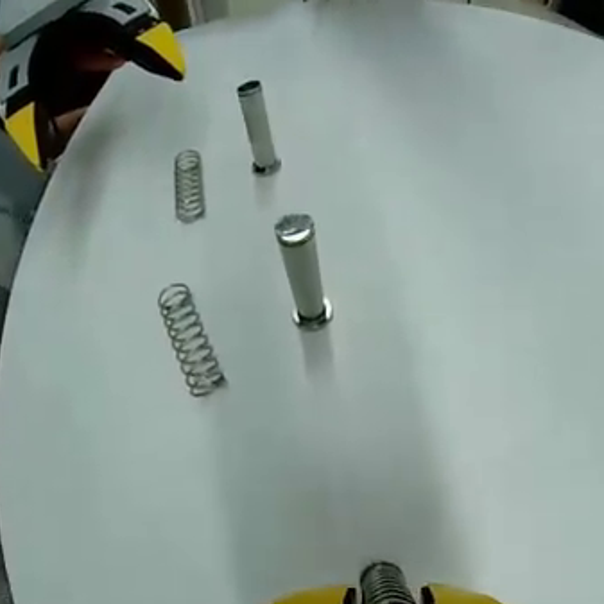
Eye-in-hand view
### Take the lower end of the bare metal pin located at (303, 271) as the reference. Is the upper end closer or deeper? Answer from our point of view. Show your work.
Ends: upper (291, 214); lower (317, 328)
Axis, lower to upper (right, down, forward): [-0.14, -0.48, -0.87]
Result: Closer

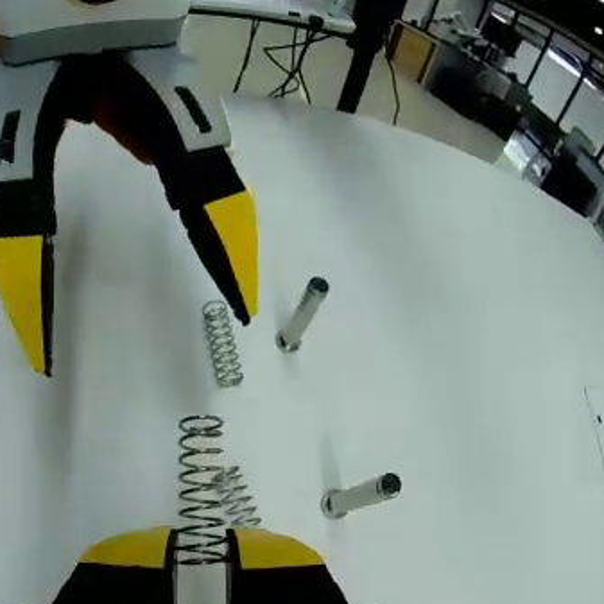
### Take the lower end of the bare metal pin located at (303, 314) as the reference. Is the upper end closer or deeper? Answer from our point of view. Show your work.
Ends: upper (323, 278); lower (282, 350)
Axis, lower to upper (right, down, forward): [0.31, -0.55, -0.77]
Result: Closer

